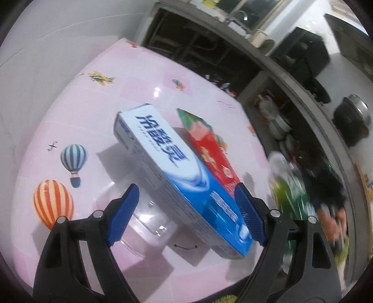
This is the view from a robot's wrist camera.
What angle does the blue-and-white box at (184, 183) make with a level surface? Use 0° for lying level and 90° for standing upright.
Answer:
1°
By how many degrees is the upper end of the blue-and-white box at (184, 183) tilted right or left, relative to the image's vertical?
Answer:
left by 39°
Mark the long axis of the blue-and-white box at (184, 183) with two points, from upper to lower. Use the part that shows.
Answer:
(126, 106) and (247, 254)
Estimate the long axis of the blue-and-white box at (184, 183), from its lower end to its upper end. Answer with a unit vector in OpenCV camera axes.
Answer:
(-0.63, -0.76, 0.15)
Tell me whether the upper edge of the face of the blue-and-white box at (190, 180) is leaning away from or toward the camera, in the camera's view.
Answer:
away from the camera
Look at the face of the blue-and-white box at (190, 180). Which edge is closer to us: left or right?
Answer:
the left edge
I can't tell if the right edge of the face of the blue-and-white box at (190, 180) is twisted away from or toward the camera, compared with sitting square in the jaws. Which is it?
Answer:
away from the camera
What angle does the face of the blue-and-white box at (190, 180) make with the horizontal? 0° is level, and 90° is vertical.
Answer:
1°
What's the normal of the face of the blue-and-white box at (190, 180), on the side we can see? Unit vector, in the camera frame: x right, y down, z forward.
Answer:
(0.48, -0.54, -0.70)
